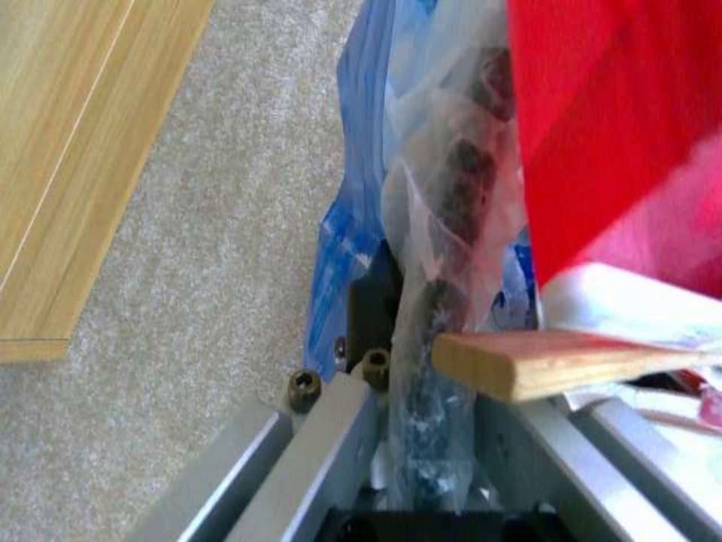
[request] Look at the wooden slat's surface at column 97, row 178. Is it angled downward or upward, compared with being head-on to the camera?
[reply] down
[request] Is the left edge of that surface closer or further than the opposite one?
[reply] closer
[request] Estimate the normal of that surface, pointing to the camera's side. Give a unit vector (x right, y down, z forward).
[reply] (0.90, 0.42, -0.07)
